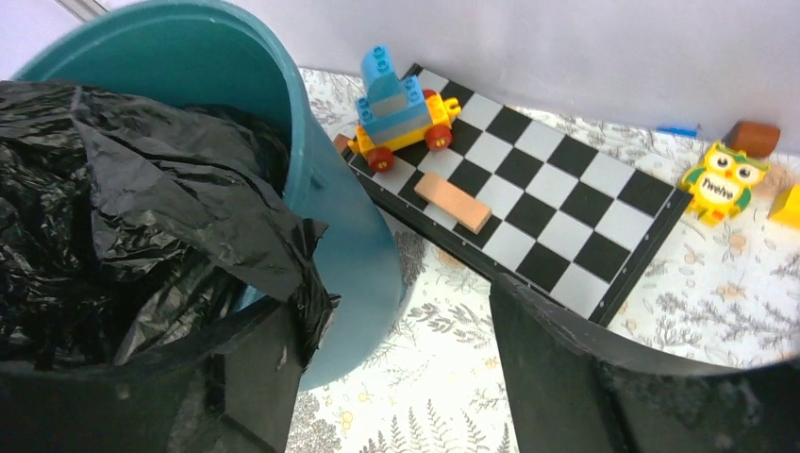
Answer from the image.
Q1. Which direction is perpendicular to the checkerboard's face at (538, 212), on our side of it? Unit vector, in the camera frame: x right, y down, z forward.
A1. [-0.27, -0.32, -0.91]

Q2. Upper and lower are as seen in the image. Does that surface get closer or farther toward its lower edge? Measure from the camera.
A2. closer

